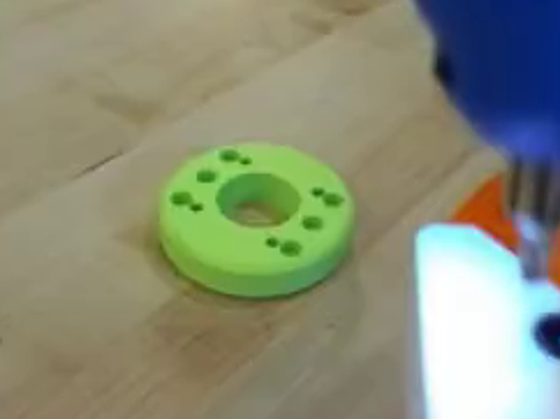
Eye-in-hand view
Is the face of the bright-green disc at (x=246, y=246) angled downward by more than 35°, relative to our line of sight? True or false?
false

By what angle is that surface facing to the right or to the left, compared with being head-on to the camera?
2° to the right

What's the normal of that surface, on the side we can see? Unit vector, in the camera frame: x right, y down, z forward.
[0.06, -0.73, -0.68]

